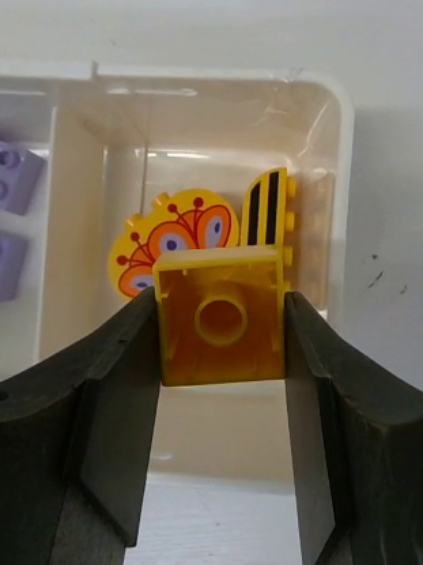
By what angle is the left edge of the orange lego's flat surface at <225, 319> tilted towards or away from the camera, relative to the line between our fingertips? 0°
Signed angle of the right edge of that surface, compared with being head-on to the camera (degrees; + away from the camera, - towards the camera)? -3
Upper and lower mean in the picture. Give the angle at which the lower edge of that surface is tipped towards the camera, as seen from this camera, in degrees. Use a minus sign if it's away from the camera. -17
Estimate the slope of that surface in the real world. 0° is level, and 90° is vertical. 12°
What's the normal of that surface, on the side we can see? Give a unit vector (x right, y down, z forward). x=-0.07, y=0.22, z=-0.97
